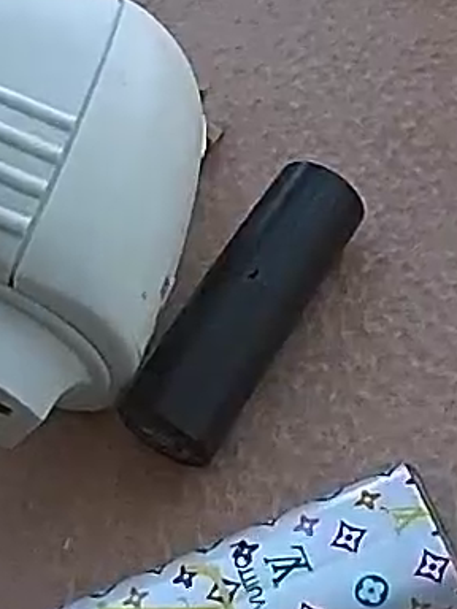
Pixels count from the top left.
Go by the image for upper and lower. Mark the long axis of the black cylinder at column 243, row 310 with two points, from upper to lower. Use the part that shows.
column 336, row 172 and column 155, row 451
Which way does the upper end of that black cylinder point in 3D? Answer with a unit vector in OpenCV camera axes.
x=0.50, y=-0.77, z=0.40
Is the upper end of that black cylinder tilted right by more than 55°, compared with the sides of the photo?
no
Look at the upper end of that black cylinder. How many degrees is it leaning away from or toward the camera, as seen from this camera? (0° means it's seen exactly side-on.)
25° away
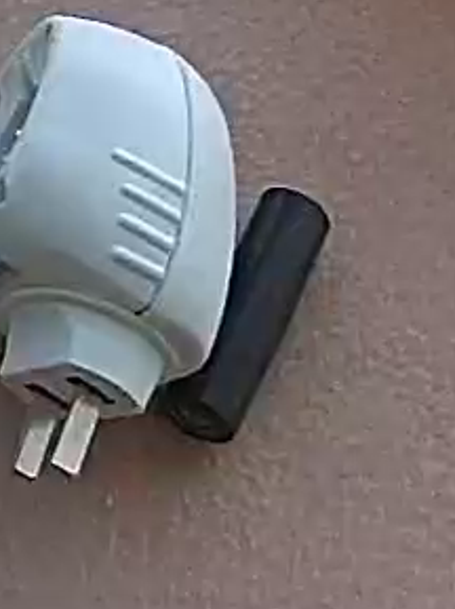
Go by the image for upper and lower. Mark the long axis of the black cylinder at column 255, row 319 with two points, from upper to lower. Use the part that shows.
column 300, row 192 and column 205, row 445
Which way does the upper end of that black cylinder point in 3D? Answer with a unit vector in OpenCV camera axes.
x=0.33, y=-0.83, z=0.44
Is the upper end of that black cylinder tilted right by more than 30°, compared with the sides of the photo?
no
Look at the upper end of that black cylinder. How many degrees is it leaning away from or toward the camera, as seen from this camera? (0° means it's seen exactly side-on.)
26° away
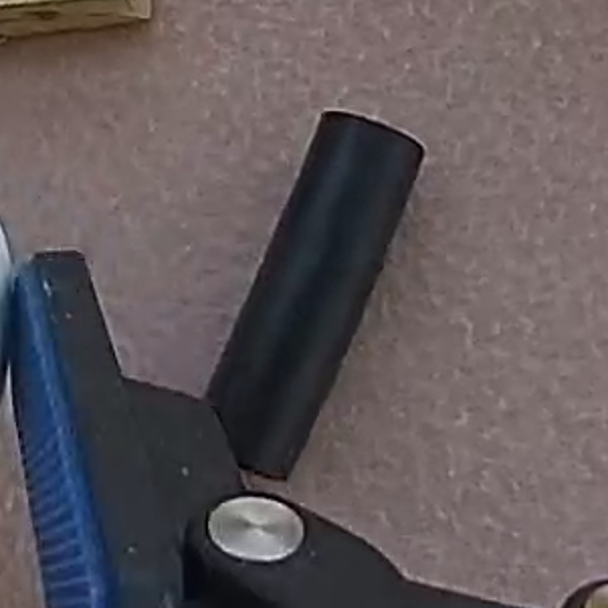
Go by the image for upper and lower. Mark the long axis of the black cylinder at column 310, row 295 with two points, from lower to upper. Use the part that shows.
column 233, row 465 and column 380, row 121
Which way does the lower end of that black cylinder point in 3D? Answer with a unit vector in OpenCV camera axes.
x=-0.38, y=0.92, z=-0.04
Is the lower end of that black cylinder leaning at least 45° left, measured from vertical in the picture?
no
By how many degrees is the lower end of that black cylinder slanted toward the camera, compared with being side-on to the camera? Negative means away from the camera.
3
